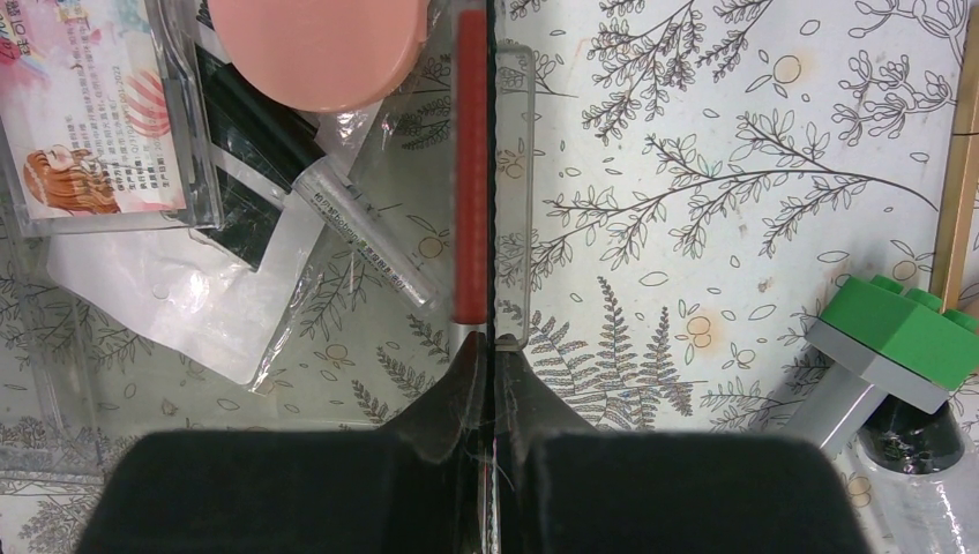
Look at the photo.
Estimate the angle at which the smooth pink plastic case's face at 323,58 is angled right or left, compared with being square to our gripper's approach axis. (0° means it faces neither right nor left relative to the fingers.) Left by 1°.
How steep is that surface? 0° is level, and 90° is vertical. 3°.
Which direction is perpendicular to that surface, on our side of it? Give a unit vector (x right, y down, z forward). (-0.03, 0.25, -0.97)
